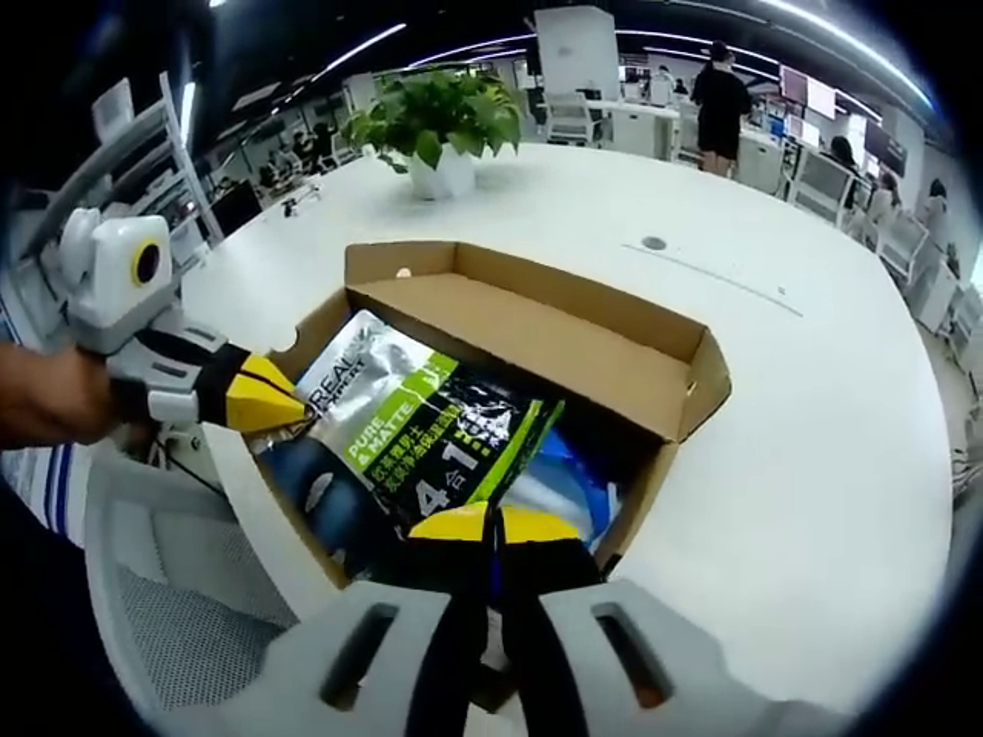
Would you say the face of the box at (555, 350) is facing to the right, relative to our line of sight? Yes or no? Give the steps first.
Normal (right, down, forward): [0.18, -0.88, -0.44]
Result: yes
